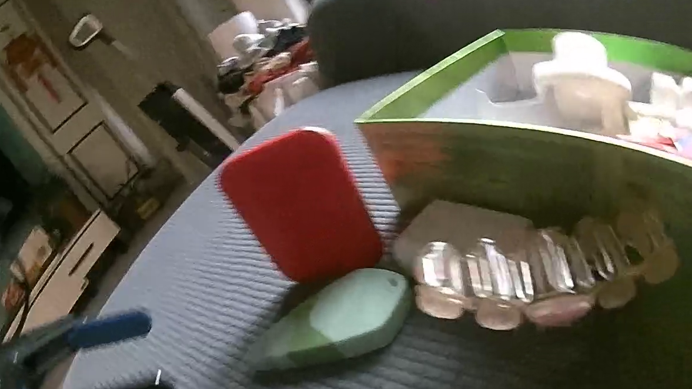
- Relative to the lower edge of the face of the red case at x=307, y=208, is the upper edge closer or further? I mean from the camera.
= Closer.
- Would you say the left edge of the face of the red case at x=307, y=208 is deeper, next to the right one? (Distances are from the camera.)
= Yes.
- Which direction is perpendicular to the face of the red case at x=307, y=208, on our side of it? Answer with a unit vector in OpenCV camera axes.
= [-0.10, 0.54, -0.83]
